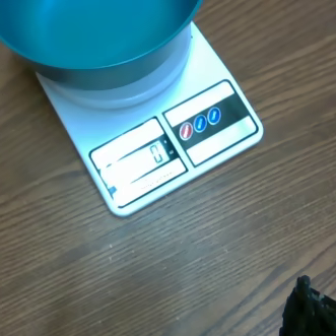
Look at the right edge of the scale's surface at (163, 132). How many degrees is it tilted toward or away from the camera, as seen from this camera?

7 deg away from the camera

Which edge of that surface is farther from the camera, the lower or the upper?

The upper edge

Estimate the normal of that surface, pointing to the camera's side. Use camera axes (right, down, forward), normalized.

[0.12, -0.19, -0.97]

